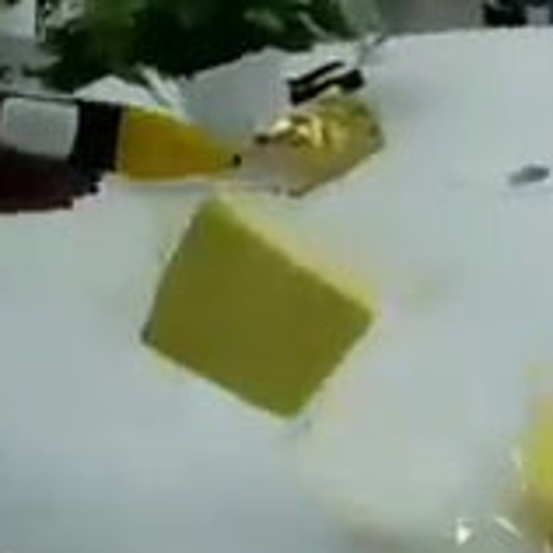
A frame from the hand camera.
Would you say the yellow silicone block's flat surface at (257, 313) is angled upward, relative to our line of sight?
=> Nope
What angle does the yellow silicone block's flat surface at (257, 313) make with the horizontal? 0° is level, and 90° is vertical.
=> 76°
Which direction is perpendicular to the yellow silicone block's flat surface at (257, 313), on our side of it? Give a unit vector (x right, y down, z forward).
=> (-0.08, 0.26, -0.96)
